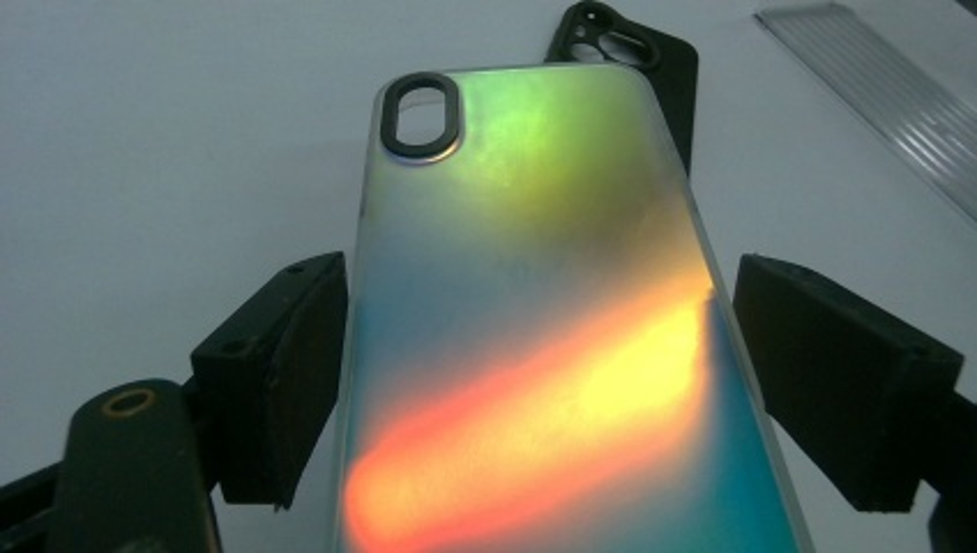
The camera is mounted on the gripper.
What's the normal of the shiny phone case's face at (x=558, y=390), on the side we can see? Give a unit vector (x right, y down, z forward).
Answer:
[0.02, -0.39, -0.92]
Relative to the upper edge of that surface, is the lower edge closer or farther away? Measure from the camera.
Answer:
Closer.
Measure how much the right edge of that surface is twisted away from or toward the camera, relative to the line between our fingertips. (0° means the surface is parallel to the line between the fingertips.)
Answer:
Away by 1 degree.
